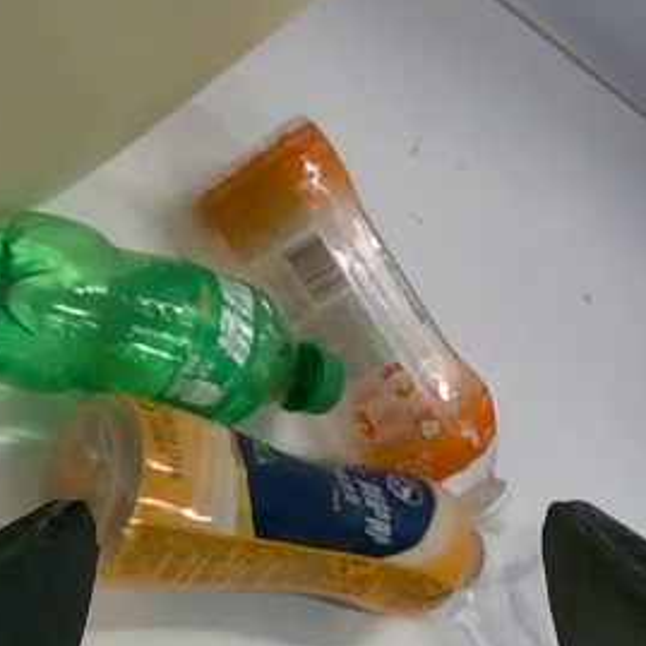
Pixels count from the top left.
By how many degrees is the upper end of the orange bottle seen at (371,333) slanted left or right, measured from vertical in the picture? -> Left by 34 deg
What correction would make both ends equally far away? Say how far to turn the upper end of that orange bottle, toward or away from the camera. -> Turn it away from the camera by 12 deg
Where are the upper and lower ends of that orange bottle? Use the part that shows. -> (247,154) and (490,508)
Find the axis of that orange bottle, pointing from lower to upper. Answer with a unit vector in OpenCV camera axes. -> x=-0.57, y=-0.81, z=-0.16
